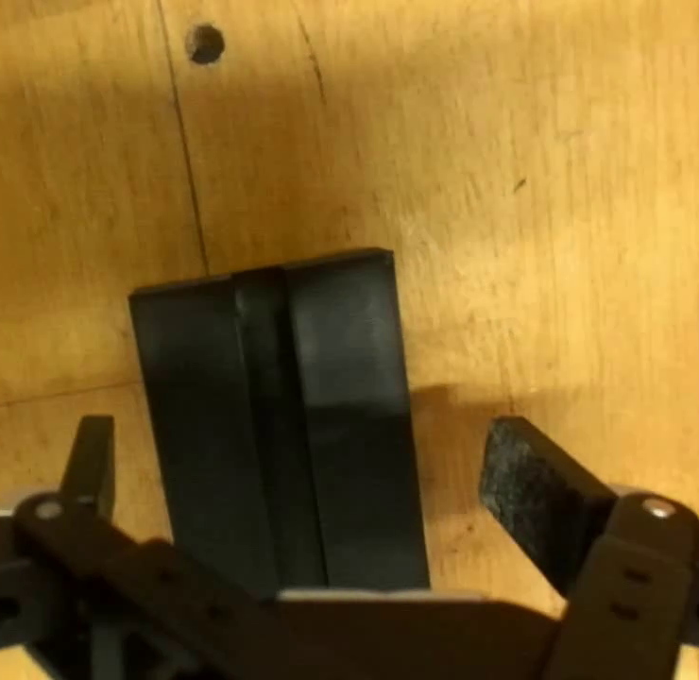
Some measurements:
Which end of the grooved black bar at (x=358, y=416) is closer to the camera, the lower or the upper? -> upper
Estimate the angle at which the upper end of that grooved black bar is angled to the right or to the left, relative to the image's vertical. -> left by 8 degrees
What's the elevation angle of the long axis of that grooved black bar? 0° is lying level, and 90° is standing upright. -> 1 degree
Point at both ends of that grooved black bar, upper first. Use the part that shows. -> (x=335, y=255) and (x=382, y=588)
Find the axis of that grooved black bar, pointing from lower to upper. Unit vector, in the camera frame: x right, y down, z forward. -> [-0.13, -0.96, -0.25]
